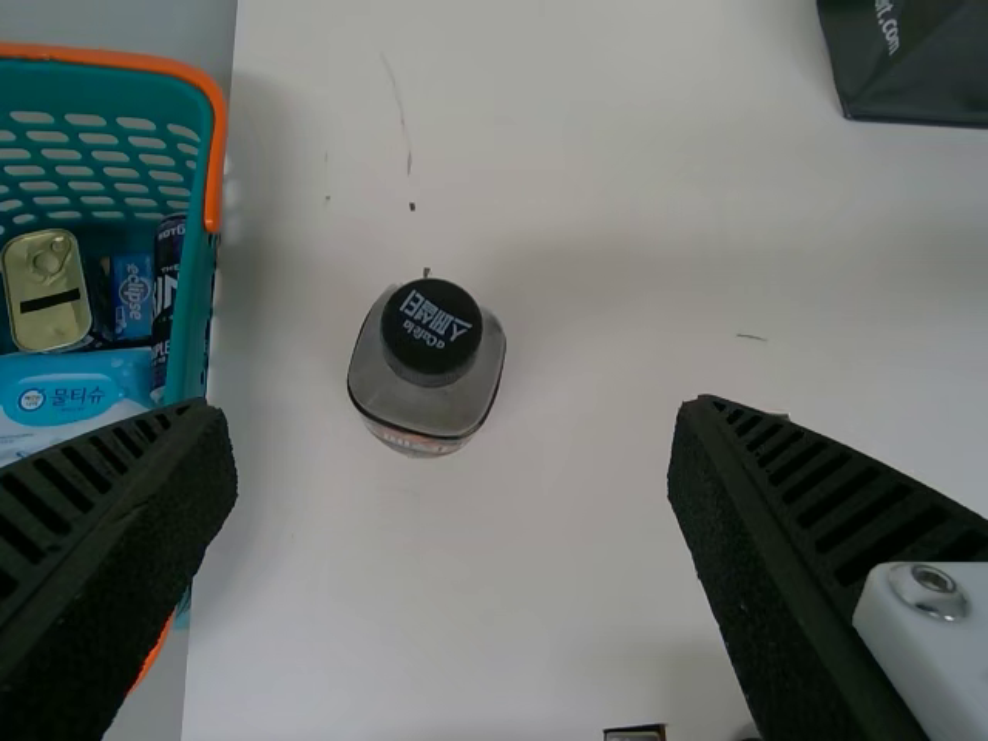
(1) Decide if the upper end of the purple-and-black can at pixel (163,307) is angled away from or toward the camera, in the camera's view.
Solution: away
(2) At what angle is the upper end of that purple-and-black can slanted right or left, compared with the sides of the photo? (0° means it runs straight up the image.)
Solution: 4 degrees right
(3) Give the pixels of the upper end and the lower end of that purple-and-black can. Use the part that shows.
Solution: (170,212) and (157,400)
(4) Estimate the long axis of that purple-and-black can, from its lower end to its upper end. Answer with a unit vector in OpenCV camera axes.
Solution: (-0.12, -0.94, 0.32)
